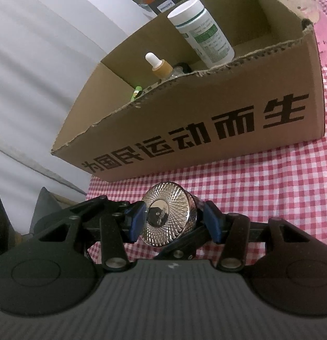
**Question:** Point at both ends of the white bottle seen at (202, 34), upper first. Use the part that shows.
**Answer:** (180, 4) and (223, 65)

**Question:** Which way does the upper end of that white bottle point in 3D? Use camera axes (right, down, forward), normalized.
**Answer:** x=-0.62, y=-0.42, z=-0.66

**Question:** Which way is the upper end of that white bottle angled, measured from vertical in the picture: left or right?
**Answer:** Left.

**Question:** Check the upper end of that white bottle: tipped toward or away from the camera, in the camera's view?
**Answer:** Toward.

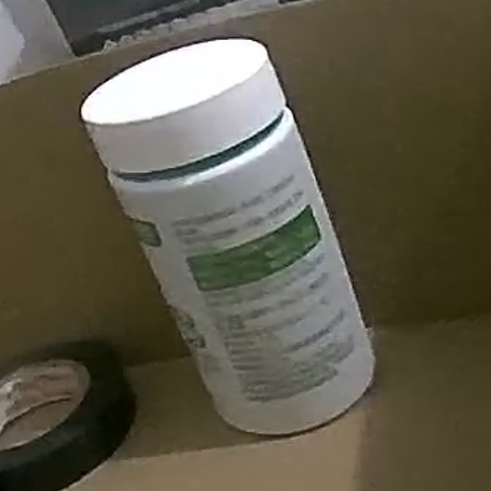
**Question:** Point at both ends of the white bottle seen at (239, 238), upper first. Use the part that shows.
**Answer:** (164, 52) and (308, 428)

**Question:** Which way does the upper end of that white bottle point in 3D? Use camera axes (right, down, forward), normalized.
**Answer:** x=-0.30, y=-0.85, z=-0.44

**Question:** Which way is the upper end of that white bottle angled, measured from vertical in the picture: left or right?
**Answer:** Left.

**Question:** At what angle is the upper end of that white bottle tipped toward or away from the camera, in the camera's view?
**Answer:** 27 deg toward.

